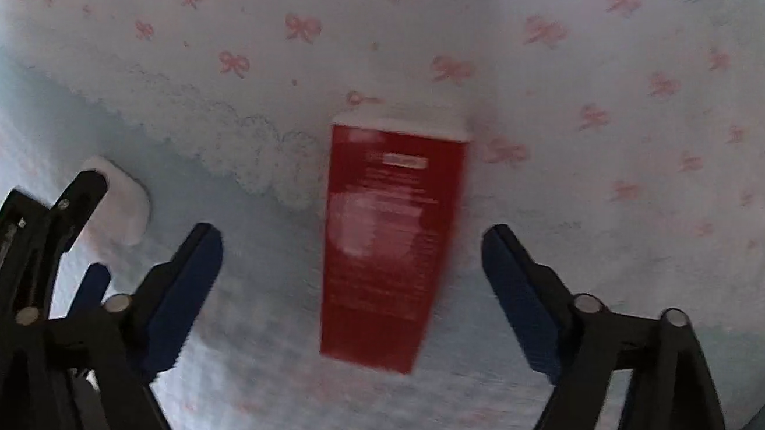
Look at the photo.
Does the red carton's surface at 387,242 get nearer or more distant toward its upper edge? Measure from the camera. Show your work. Normal (right, down, forward): (-0.16, 0.46, -0.88)
Result: nearer
